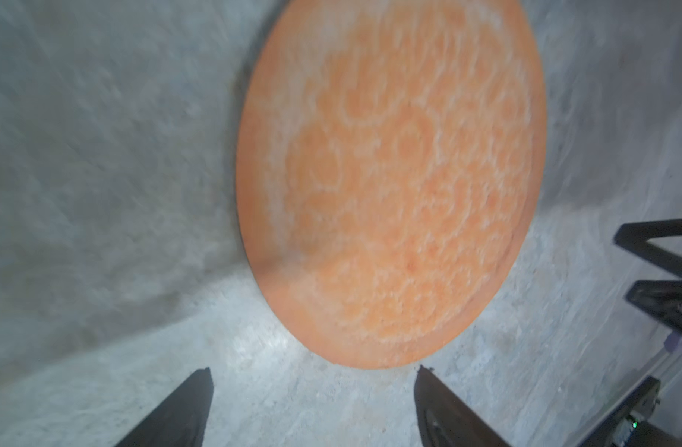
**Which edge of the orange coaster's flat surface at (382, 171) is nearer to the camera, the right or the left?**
left

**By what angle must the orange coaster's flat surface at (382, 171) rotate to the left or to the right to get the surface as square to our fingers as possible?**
turn it 22° left

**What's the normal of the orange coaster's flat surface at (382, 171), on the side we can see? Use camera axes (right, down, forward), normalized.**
(0.45, 0.20, -0.87)

